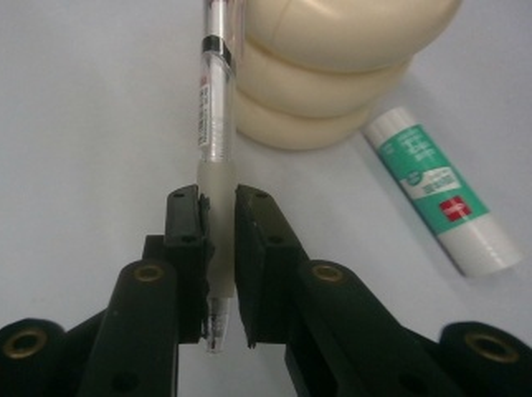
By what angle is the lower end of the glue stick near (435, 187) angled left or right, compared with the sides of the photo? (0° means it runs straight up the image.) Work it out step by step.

Ends: lower (495, 270); upper (382, 114)
Result: 36° right

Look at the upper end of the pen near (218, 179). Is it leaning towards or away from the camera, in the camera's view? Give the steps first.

Ends: upper (214, 0); lower (222, 352)
Axis, lower to upper (right, down, forward): [-0.04, -0.99, 0.11]
Result: away

